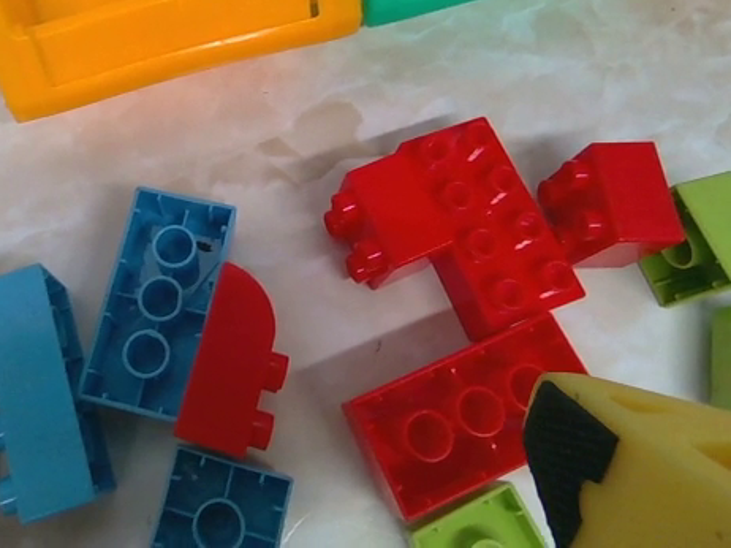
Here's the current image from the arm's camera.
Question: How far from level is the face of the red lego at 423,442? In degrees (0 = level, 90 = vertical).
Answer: 5°

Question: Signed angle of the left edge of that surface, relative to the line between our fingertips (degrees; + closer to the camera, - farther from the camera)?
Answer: 2

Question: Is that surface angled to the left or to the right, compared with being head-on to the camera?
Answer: Right

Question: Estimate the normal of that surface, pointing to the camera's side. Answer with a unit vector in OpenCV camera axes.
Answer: [0.24, -0.31, -0.92]

